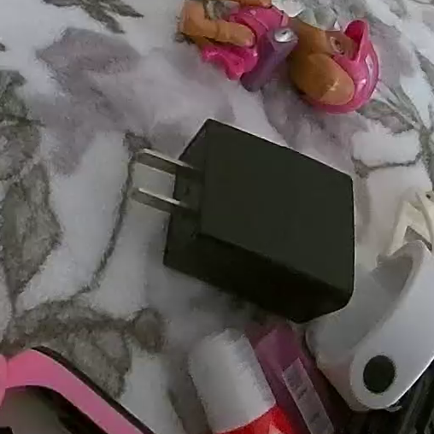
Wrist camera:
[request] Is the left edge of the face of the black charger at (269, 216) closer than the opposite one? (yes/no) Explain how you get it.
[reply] Normal (right, down, forward): x=0.41, y=-0.39, z=-0.83
Result: Yes
